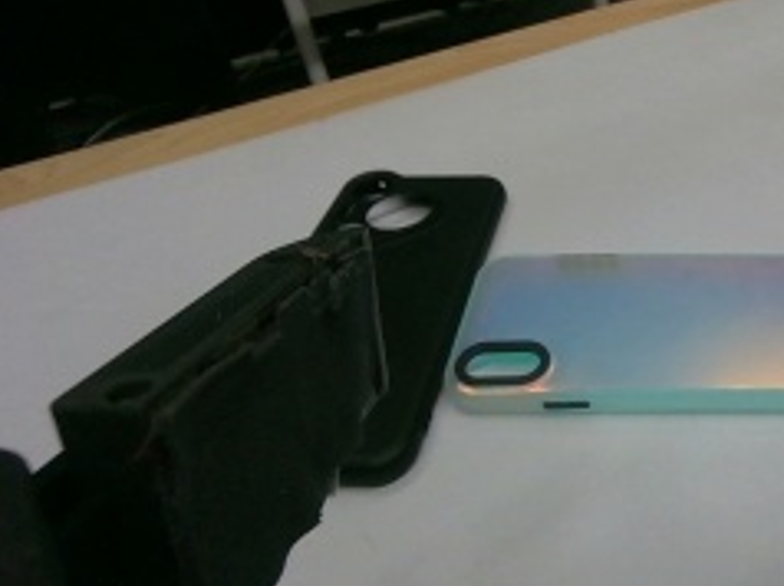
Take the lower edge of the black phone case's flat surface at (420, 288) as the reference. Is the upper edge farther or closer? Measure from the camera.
farther
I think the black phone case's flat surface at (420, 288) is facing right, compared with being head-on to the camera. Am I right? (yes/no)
no
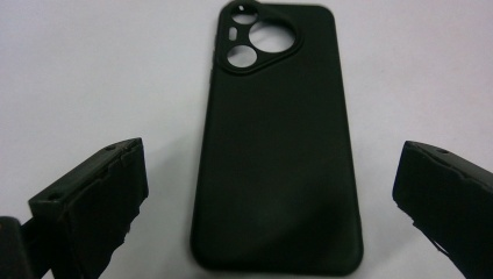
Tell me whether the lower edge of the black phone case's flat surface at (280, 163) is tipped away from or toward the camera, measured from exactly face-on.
toward the camera
